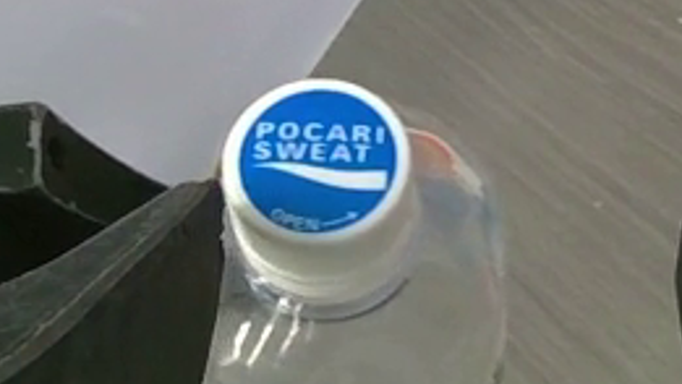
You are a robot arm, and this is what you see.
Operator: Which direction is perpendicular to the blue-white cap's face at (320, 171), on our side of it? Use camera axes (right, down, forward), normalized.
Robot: [-0.08, -0.35, -0.93]
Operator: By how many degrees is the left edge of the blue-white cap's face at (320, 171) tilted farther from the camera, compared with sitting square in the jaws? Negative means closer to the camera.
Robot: -1
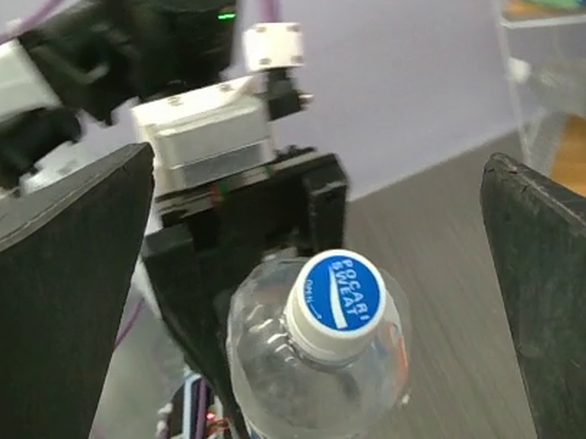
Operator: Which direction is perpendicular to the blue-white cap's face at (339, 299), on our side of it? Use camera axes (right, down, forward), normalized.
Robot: [0.03, -0.43, -0.90]
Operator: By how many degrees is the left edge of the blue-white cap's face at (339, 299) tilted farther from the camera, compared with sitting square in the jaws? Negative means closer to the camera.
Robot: -4
